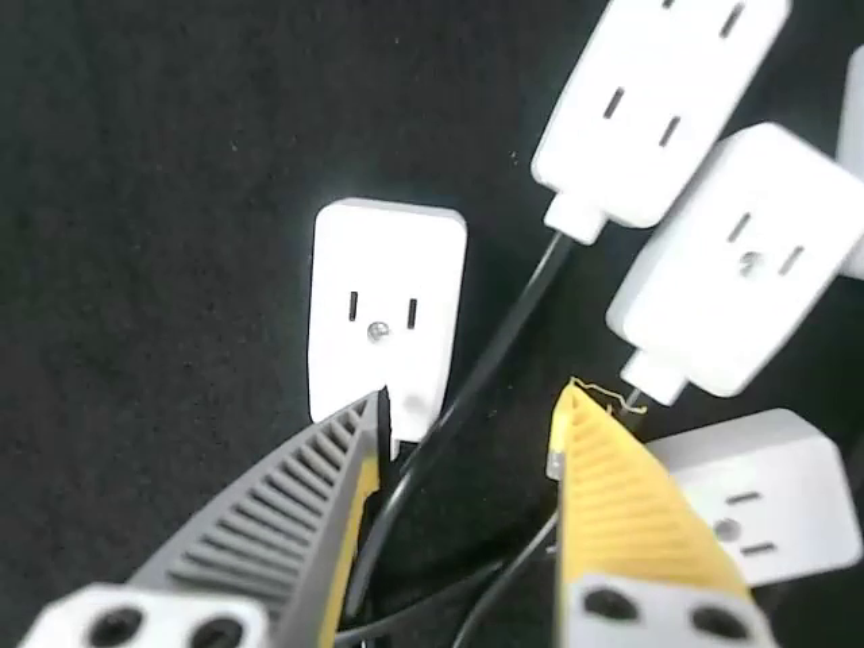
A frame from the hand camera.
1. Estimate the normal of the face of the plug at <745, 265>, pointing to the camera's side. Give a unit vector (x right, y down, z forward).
x=-0.09, y=0.14, z=-0.99
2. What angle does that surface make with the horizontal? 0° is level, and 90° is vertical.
4 deg
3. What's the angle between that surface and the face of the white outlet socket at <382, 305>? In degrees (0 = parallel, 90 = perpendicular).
4 deg
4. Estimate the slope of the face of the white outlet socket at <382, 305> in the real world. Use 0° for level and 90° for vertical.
7 deg
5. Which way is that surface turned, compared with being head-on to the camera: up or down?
down
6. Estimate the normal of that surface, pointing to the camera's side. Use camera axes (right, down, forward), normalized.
x=-0.05, y=0.19, z=-0.98
